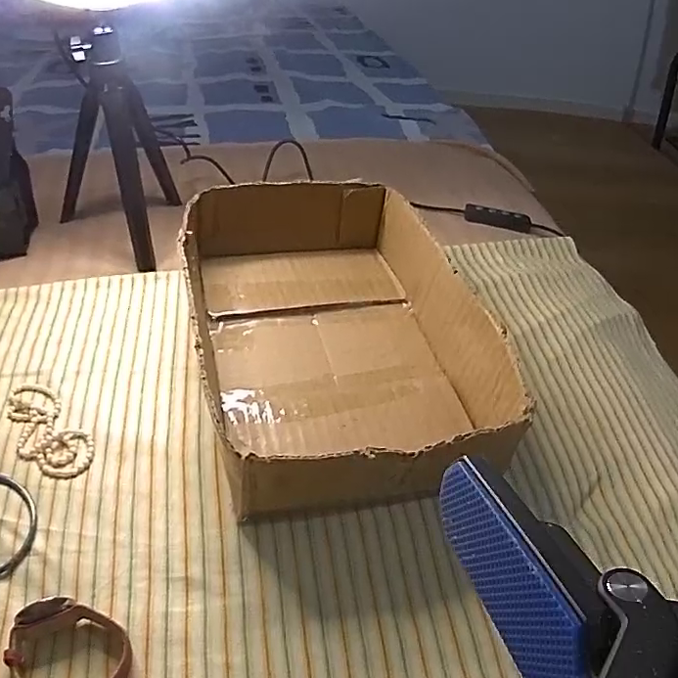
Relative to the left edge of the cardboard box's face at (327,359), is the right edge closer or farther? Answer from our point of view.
farther
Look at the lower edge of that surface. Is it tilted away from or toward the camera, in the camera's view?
toward the camera
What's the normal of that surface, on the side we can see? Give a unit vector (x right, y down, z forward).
x=0.12, y=-0.74, z=-0.66
